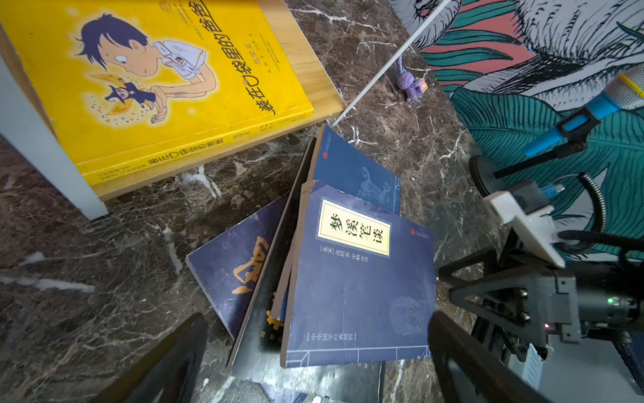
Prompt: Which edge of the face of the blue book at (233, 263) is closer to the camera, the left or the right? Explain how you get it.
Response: Normal (right, down, forward): [0.63, -0.19, -0.75]
Result: the left edge

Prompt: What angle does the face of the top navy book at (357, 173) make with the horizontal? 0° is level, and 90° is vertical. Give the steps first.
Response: Normal (right, down, forward): [0.57, -0.23, -0.79]
Up: [0.50, -0.32, -0.81]
Result: 7 deg

